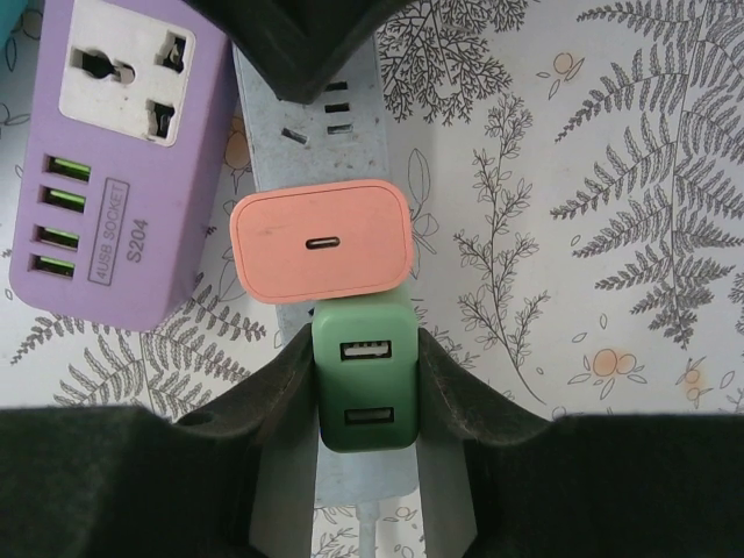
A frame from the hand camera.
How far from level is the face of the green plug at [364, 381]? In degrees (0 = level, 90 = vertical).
3°
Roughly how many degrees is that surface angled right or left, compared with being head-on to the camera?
1° right
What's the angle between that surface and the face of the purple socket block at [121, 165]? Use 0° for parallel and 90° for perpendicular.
3°
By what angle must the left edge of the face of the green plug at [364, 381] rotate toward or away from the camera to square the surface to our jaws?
turn it 2° away from the camera
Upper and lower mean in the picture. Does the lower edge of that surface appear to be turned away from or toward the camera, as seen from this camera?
away
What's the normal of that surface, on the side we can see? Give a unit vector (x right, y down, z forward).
[0.03, 0.26, -0.96]
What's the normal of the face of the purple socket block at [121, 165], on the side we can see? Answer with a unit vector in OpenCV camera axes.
[0.08, 0.24, -0.97]
